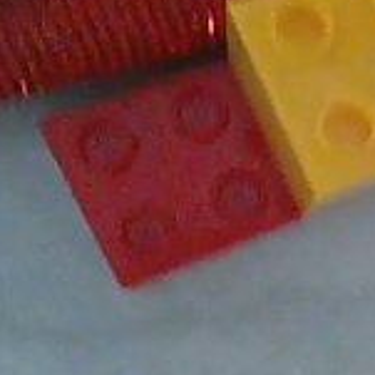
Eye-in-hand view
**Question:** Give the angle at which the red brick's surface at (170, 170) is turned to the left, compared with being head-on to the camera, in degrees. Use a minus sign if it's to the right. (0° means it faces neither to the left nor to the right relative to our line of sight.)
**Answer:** 6

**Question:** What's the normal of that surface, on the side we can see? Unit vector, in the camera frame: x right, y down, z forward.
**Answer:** [-0.10, 0.02, -1.00]

